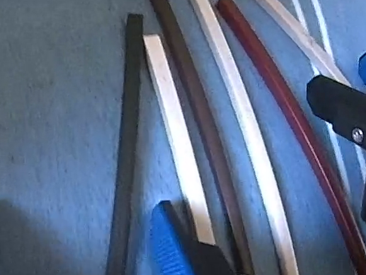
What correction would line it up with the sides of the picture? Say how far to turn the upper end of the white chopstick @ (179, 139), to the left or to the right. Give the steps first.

Ends: upper (148, 34); lower (205, 245)
Result: turn it 15 degrees right

